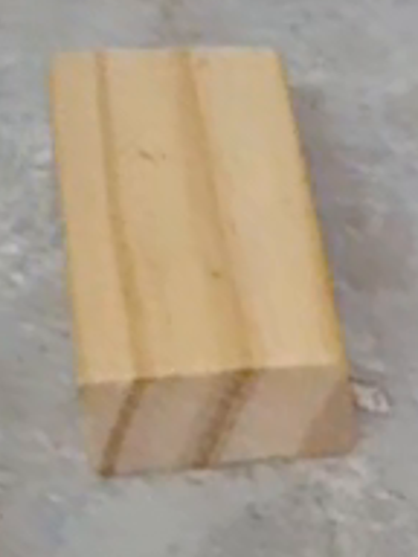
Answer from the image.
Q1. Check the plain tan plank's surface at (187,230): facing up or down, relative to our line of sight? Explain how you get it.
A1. Normal (right, down, forward): [-0.07, -0.76, -0.64]
Result: Up.

